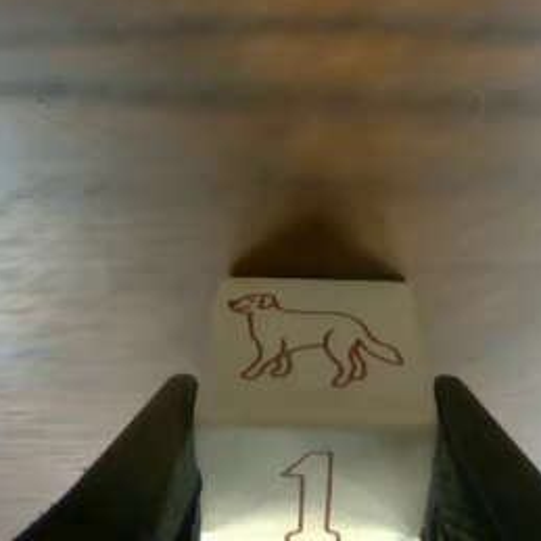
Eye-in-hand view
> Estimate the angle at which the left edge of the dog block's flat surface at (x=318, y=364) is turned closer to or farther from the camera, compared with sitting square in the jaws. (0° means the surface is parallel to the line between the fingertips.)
1 deg closer to the camera
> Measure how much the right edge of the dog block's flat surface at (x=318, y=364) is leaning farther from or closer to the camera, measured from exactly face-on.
3 deg farther from the camera
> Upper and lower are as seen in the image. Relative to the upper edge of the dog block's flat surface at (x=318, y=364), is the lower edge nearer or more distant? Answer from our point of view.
nearer
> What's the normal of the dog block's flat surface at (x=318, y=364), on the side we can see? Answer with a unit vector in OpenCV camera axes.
(0.00, -0.84, -0.54)
